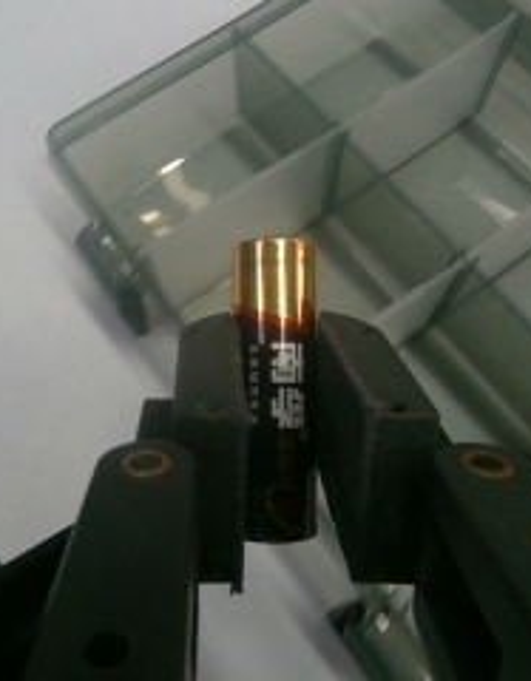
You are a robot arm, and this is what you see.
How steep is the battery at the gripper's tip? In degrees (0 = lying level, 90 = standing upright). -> 16 degrees.
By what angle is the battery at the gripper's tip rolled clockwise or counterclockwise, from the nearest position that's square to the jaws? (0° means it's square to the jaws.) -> 1 degree CCW.
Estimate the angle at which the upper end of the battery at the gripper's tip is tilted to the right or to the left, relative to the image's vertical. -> 1 degree left.
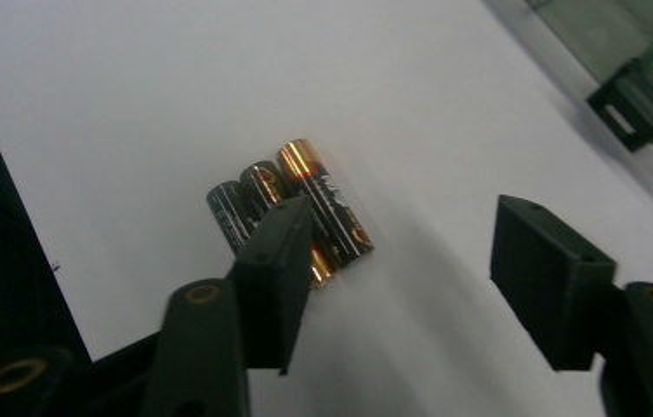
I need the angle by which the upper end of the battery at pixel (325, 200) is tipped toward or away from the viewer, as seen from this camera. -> 13 degrees away.
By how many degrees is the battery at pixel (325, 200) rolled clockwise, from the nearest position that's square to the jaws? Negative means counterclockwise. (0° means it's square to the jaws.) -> -35
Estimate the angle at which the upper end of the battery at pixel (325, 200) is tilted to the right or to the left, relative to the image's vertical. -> 31 degrees left.
